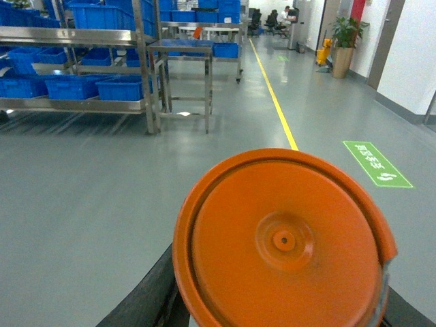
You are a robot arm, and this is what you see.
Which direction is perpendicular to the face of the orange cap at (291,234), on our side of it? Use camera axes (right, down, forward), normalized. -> x=-0.05, y=-0.11, z=-0.99
